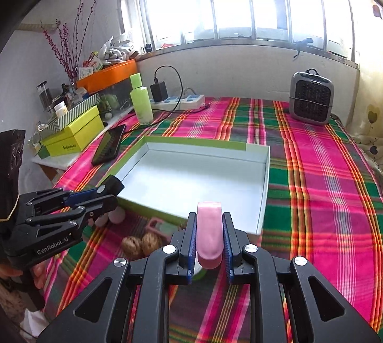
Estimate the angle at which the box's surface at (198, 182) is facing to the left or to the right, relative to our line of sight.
Left by 12 degrees
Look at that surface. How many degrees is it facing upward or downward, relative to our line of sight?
Up by 42 degrees
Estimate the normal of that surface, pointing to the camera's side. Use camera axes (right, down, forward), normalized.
(-0.18, -0.71, -0.68)
